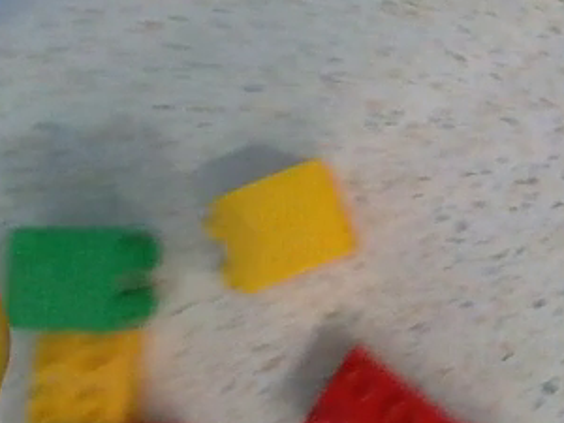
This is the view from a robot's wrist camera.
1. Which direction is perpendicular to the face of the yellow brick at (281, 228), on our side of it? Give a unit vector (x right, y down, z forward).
x=-0.17, y=-0.04, z=-0.98
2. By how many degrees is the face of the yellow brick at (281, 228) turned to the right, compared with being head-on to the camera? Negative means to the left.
-10
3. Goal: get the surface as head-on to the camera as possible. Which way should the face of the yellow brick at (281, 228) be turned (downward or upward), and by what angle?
Turn it 1 deg down.
